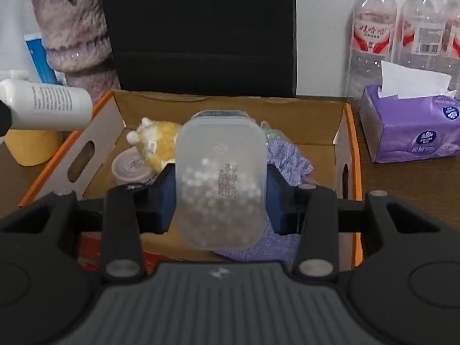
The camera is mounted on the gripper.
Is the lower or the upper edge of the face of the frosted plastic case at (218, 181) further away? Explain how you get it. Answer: Normal (right, down, forward): x=0.03, y=0.16, z=-0.99
Result: The lower edge.
